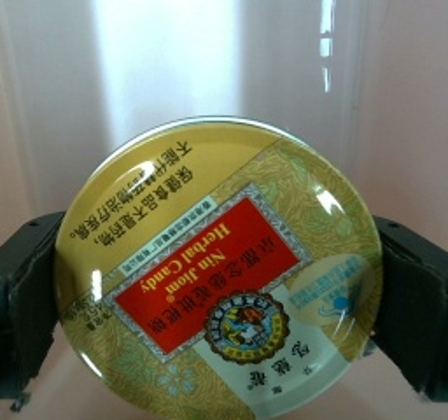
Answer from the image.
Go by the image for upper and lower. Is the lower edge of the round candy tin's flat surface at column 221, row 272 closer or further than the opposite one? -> Further
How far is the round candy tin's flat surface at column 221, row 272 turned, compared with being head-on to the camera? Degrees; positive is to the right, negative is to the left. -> 5
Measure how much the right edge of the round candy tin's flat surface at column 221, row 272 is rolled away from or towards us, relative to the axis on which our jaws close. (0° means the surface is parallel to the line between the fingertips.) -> 2 degrees towards us
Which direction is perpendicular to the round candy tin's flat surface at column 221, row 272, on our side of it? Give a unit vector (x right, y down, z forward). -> x=0.09, y=0.20, z=-0.97
